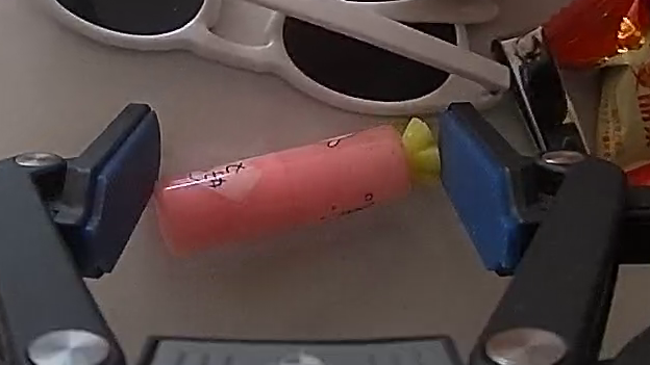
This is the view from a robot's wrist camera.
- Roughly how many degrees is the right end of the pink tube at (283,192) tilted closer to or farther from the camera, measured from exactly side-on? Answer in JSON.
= {"direction": "farther", "degrees": 9}
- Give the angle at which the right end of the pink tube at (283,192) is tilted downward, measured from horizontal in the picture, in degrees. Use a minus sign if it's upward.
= -15
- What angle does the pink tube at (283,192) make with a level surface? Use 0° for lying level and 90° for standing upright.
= 1 degree
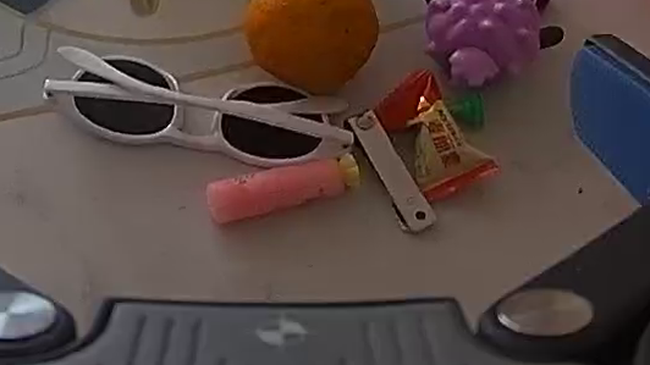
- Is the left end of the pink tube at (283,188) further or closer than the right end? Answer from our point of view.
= closer
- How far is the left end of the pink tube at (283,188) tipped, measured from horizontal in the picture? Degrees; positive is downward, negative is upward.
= 14
